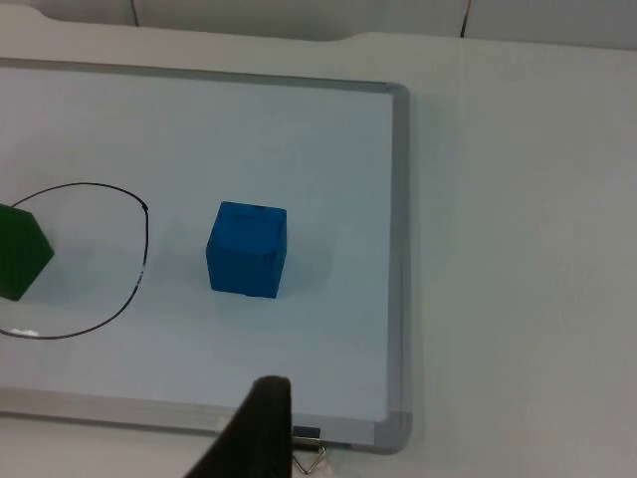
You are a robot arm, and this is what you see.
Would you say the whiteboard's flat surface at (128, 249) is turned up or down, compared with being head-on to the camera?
Up

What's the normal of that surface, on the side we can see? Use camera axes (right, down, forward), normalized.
[0.00, -0.66, -0.75]

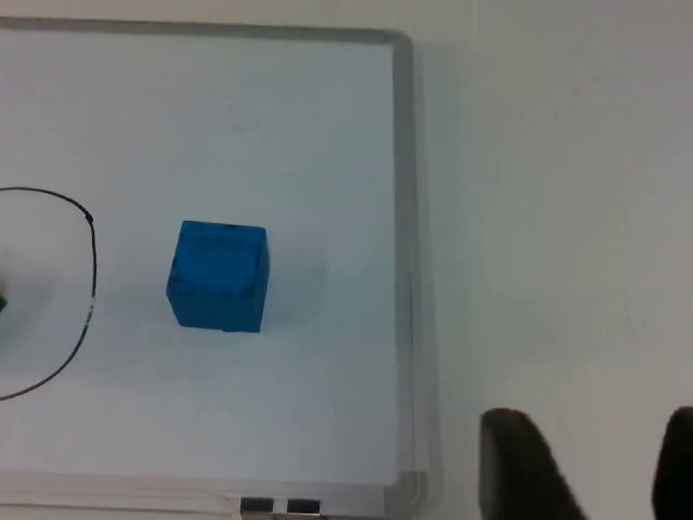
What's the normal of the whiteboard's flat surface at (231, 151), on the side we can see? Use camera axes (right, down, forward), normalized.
[0.01, -0.53, -0.85]

